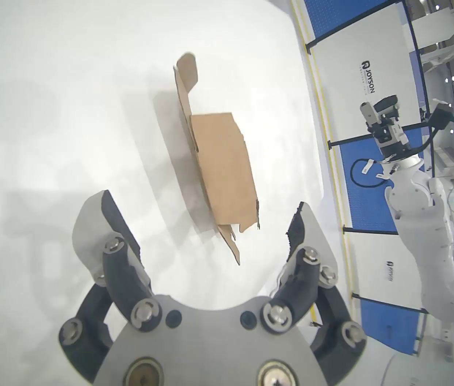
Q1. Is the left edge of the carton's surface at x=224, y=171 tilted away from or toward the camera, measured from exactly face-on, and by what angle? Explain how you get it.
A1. Normal (right, down, forward): x=0.70, y=0.02, z=-0.71
Result: Toward the camera by 44°.

